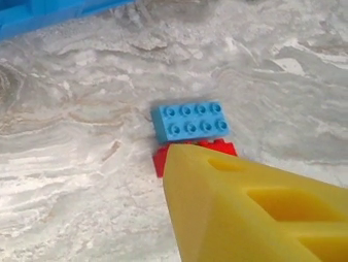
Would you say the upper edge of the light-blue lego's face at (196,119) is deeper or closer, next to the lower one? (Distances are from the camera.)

Deeper.

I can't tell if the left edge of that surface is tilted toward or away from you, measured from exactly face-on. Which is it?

Toward.

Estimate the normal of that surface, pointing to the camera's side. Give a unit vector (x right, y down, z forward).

x=0.44, y=-0.30, z=-0.85

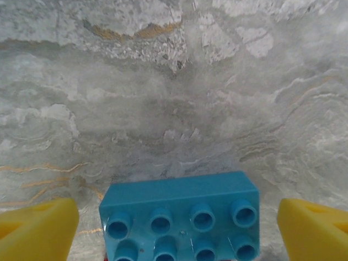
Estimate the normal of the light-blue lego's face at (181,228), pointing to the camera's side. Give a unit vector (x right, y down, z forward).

x=0.01, y=0.14, z=-0.99

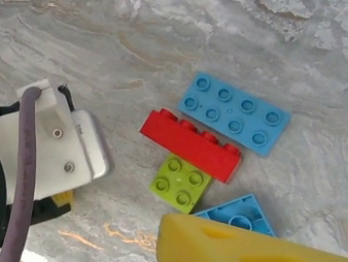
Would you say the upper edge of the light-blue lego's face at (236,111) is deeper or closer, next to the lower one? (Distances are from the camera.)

Deeper.

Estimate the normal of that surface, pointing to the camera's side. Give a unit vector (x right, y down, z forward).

x=-0.18, y=-0.16, z=-0.97

